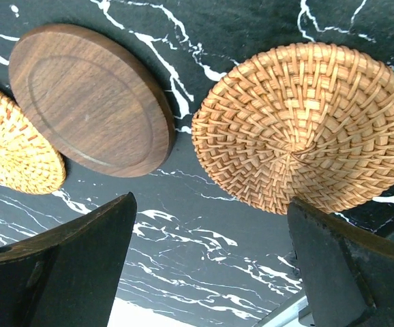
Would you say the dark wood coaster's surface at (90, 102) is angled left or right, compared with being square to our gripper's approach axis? Left
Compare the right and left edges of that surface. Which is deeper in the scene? The left edge
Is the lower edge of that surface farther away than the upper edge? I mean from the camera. Yes
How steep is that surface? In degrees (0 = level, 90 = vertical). 1 deg
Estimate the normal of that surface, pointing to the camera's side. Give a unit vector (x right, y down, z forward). [-0.28, 0.67, -0.69]
